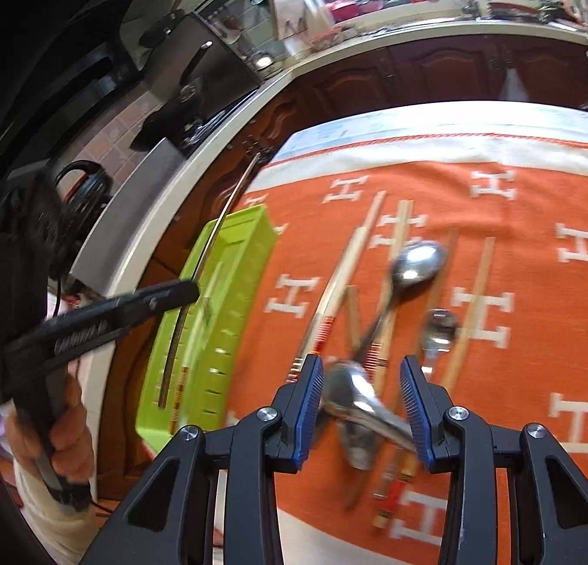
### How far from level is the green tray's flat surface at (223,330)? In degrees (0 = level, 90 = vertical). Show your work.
Normal (right, down, forward): (0.85, 0.02, -0.52)
Up: (-0.54, -0.50, -0.68)
Result: 83°

